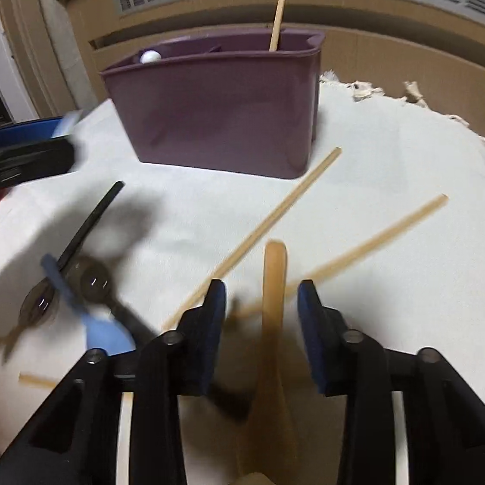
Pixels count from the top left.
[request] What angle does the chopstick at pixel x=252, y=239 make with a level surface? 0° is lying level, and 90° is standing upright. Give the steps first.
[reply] Ends: upper x=339, y=148; lower x=163, y=329
Axis, lower to upper (right, down, forward): (0.67, -0.68, 0.31)
Up: (-0.15, -0.53, -0.83)
Result: 0 deg
